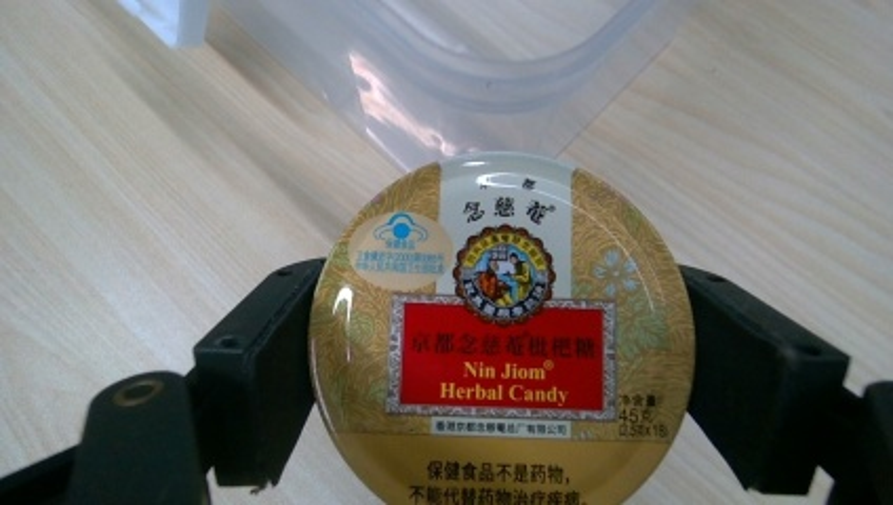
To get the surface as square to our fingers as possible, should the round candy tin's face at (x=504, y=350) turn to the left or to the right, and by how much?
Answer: Turn it 1° right
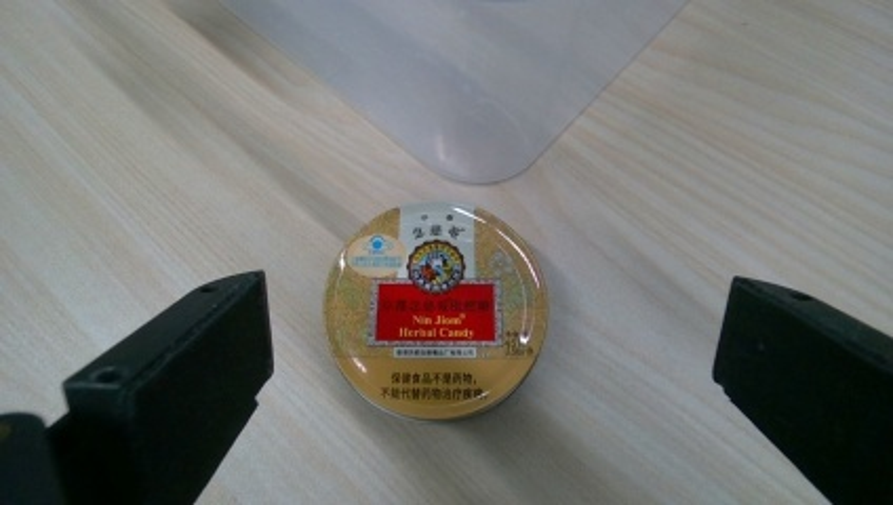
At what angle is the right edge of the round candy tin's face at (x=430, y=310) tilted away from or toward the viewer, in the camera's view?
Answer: 2° toward
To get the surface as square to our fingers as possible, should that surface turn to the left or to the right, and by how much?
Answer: Turn it 1° right
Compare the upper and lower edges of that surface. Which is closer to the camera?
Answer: Lower
